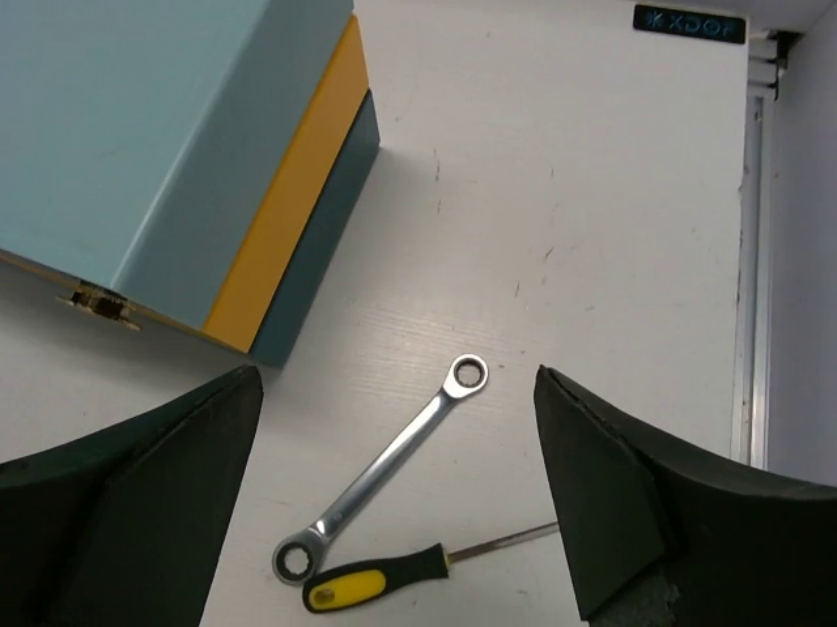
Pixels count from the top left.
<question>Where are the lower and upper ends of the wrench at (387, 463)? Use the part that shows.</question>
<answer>(280, 579) and (481, 359)</answer>
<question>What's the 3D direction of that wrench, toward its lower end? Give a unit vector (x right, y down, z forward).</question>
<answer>x=-0.68, y=0.72, z=-0.15</answer>
